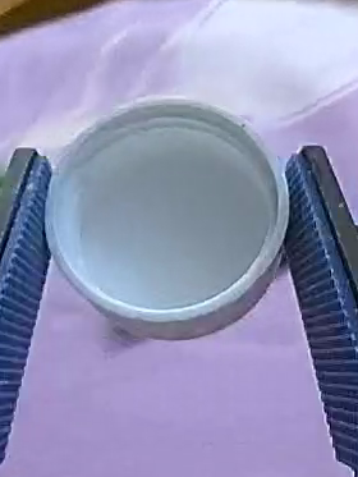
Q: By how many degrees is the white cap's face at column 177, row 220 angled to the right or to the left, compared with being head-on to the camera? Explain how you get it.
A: Normal (right, down, forward): [-0.01, -0.16, -0.99]
Result: 1 degree left
